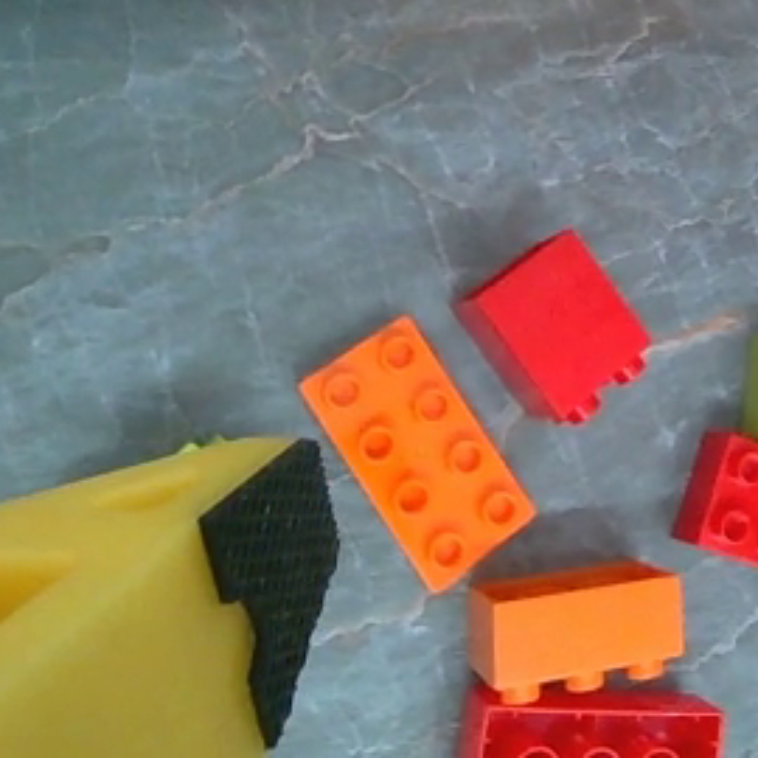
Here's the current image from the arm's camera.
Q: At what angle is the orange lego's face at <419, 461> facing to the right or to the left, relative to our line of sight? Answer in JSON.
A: {"direction": "right", "degrees": 9}
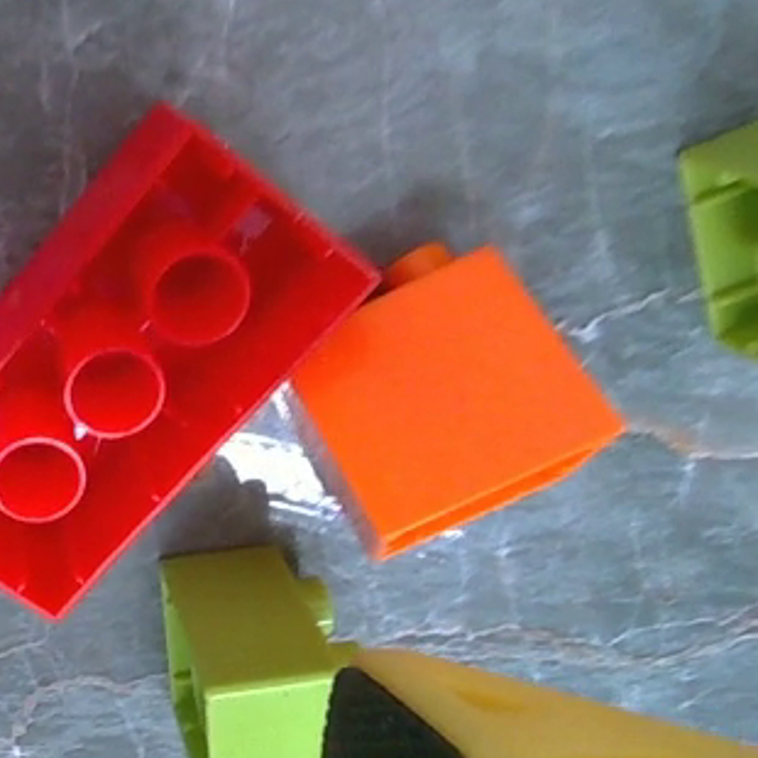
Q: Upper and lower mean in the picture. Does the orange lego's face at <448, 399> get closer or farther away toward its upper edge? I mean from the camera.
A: farther away
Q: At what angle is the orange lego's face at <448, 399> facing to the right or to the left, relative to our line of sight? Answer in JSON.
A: {"direction": "right", "degrees": 8}
